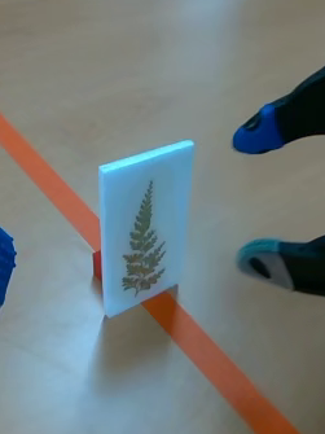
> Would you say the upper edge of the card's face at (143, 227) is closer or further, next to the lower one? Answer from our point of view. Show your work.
Normal (right, down, forward): x=0.55, y=0.51, z=-0.66
Result: closer
